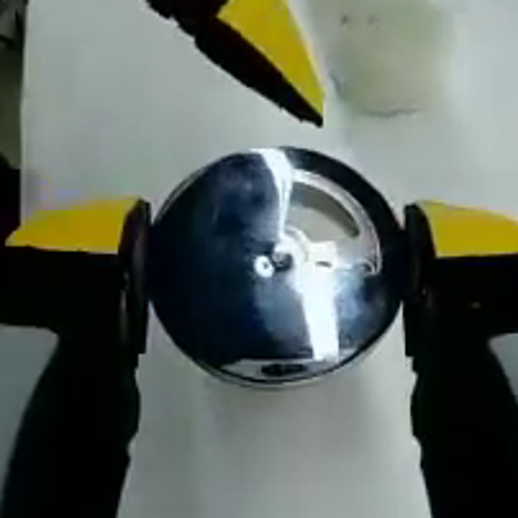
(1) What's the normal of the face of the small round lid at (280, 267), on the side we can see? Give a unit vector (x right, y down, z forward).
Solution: x=-0.10, y=-0.26, z=-0.96
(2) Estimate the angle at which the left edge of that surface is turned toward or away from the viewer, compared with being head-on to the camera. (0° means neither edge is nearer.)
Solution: Away from the viewer by 4 degrees.
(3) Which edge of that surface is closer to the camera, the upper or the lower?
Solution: The lower edge.
